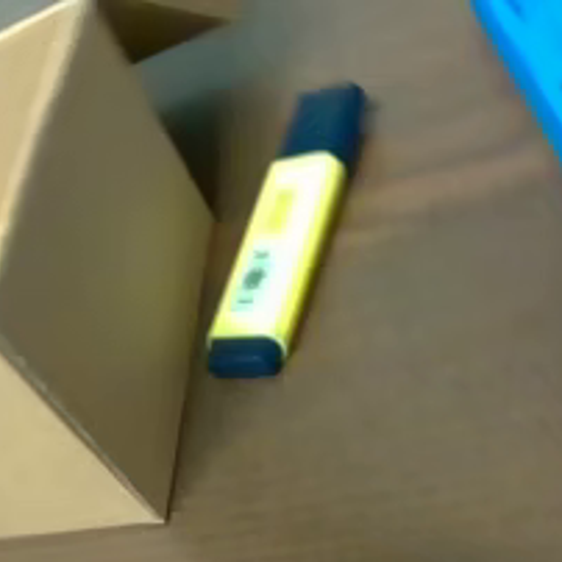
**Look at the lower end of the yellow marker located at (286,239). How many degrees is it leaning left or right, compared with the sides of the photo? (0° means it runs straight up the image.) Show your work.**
Ends: lower (235,381); upper (342,82)
Result: left by 20°

